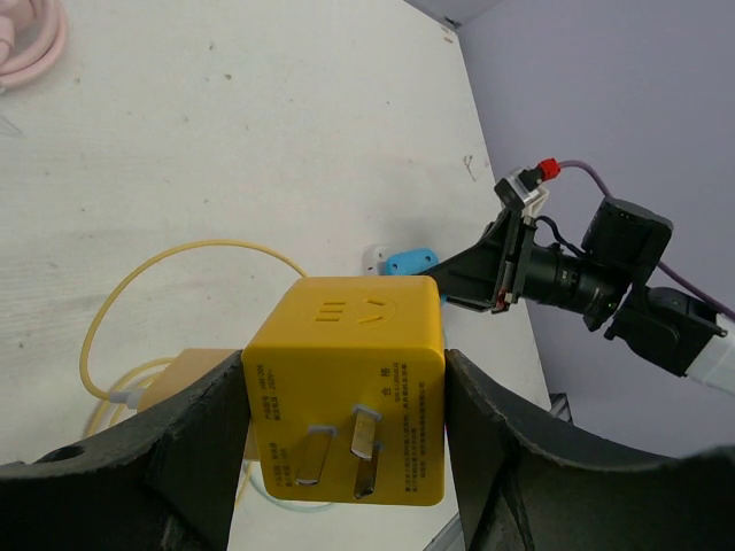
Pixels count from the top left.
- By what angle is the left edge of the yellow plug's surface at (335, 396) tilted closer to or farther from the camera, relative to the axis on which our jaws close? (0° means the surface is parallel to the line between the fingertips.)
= farther by 6°
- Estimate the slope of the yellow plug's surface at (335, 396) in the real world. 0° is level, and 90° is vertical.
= 61°
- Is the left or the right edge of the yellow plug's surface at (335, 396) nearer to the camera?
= right
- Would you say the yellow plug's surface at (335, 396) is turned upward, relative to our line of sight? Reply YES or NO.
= NO
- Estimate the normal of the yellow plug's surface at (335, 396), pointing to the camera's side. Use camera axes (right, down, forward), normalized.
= (-0.11, 0.24, -0.96)
